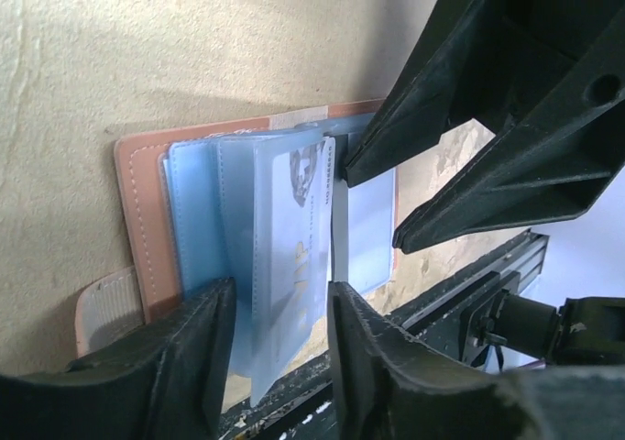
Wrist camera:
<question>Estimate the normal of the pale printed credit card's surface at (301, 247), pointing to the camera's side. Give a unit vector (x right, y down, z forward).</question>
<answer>(0.90, 0.14, -0.42)</answer>
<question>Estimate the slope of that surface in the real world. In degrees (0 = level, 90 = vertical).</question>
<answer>15°</answer>
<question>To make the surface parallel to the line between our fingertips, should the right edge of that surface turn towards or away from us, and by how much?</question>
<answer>Turn it towards us by 62°</answer>
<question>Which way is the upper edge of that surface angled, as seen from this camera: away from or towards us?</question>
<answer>Towards</answer>
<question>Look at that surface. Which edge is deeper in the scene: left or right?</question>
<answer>Right</answer>
